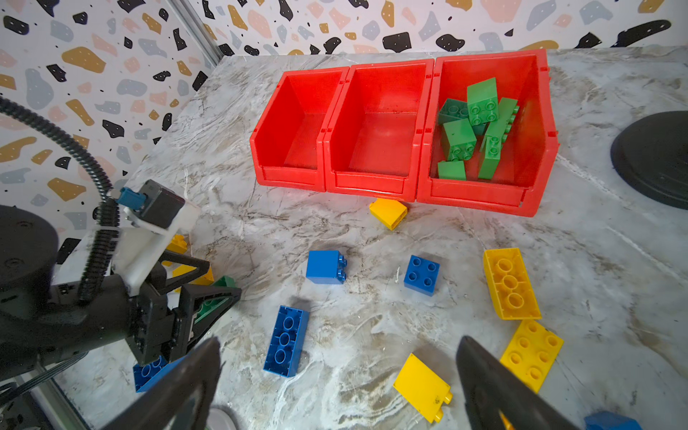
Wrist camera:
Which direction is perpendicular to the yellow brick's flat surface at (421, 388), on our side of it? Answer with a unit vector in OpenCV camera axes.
[-0.24, -0.44, -0.86]
